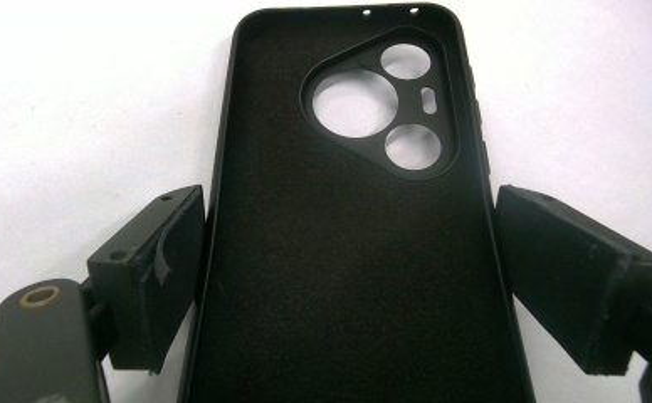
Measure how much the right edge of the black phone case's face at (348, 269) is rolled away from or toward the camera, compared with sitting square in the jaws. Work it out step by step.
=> Normal (right, down, forward): x=0.04, y=-0.50, z=-0.87
Line between the fingertips: x=1.00, y=0.01, z=0.04
Result: 0 deg
